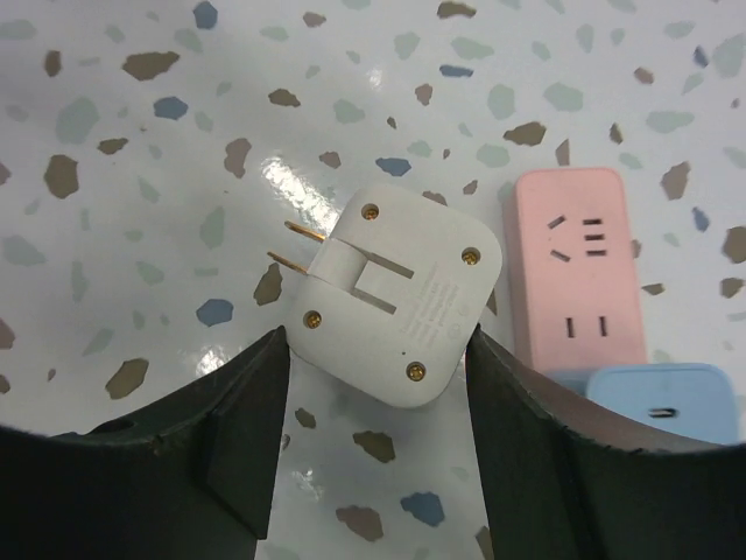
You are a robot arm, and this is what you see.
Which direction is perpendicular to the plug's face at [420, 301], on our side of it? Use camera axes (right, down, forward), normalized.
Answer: (-0.10, -0.34, -0.94)
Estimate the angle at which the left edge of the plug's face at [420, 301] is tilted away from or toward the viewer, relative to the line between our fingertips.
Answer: 4 degrees away from the viewer.
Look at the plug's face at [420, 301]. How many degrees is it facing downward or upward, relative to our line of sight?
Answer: 17 degrees upward.
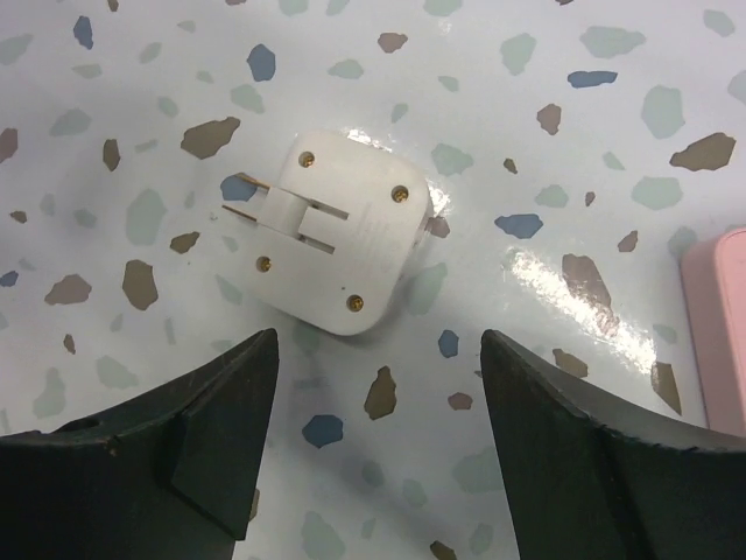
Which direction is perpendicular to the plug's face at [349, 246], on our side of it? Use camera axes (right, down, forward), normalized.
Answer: (-0.20, -0.07, -0.98)
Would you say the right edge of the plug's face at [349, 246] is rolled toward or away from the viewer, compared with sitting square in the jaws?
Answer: Toward the viewer.
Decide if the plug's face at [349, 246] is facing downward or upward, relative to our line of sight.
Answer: Upward.
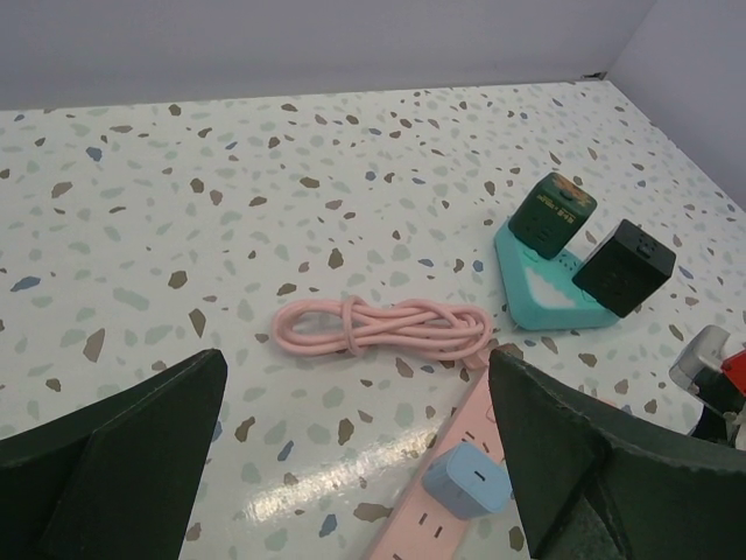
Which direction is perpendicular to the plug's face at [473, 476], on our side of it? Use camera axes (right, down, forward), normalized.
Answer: (0.23, -0.53, -0.82)
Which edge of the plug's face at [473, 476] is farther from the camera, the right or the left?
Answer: The right edge.
